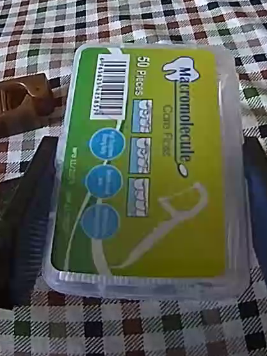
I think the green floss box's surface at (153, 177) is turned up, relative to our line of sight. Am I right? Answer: yes
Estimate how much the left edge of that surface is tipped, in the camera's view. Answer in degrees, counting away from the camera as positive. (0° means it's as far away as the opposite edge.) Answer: 1
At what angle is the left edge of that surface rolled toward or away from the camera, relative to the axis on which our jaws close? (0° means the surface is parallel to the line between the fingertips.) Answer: 2° away
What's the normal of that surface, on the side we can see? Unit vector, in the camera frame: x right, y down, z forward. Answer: x=-0.07, y=-0.33, z=-0.94
